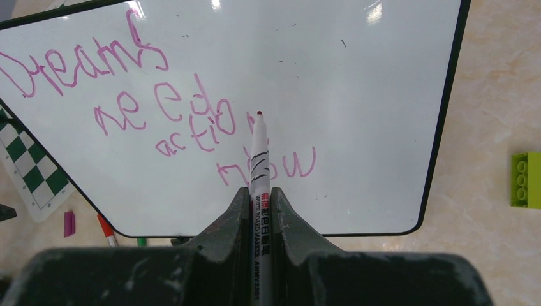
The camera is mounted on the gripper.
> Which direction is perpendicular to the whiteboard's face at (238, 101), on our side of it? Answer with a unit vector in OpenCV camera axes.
[-0.13, 0.64, -0.76]
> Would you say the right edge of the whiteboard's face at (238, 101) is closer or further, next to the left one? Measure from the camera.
Closer.
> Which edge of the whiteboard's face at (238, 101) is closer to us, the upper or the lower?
The upper edge.
